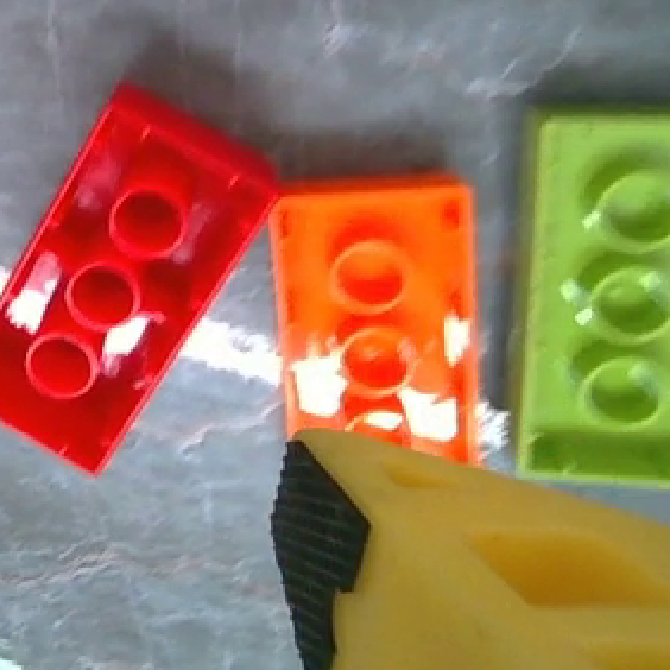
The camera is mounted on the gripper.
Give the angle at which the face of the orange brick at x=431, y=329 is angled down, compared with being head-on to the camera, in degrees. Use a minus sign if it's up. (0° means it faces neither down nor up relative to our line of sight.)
23
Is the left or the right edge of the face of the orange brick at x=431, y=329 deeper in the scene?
right
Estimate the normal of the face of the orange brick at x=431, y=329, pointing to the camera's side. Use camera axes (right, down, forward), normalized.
x=0.09, y=0.40, z=-0.91
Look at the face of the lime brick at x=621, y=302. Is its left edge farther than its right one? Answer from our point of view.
nope
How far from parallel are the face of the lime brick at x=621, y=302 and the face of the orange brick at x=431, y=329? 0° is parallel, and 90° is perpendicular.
2°
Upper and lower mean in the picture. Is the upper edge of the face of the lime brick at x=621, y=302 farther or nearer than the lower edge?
nearer
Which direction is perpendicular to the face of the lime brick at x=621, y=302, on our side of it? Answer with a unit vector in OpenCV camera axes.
x=0.07, y=0.42, z=-0.90
